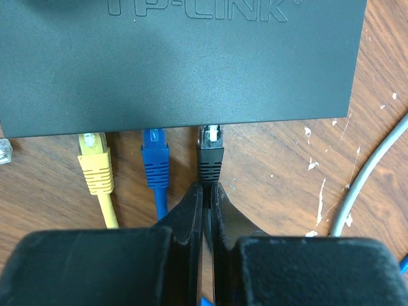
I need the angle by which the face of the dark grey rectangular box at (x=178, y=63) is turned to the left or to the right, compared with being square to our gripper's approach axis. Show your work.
Normal (right, down, forward): [0.24, 0.29, -0.93]
Fingers: [0.01, -0.76, 0.65]
Result: 18° to the right
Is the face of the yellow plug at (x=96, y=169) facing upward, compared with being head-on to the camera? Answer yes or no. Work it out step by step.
Normal (right, down, forward): [0.26, 0.40, -0.88]
Result: No
